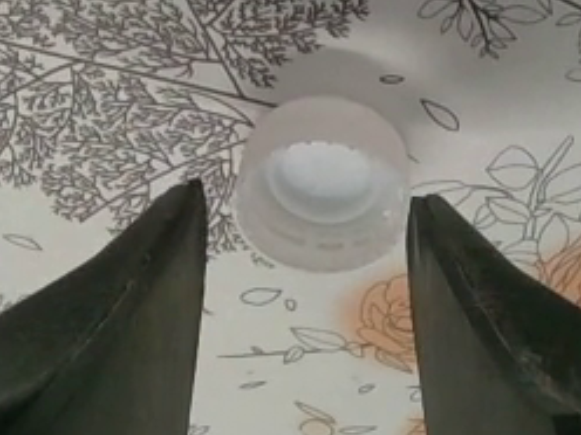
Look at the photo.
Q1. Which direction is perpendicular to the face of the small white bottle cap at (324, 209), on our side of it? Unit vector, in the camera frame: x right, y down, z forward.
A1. (0.03, 0.42, -0.91)

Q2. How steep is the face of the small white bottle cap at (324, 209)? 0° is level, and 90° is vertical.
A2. 18°

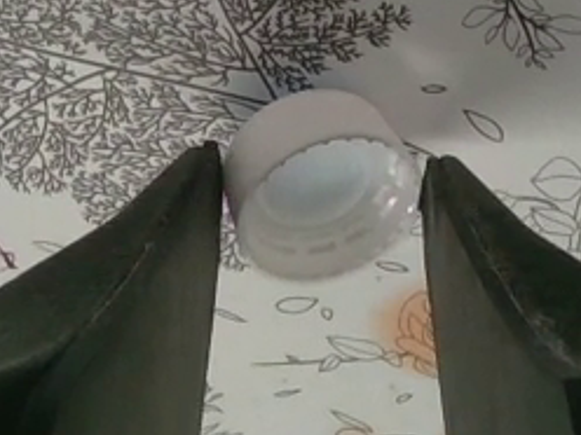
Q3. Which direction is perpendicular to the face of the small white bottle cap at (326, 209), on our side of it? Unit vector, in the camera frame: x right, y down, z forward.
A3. (0.19, 0.56, -0.81)

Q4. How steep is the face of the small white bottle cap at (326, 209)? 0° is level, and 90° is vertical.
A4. 20°

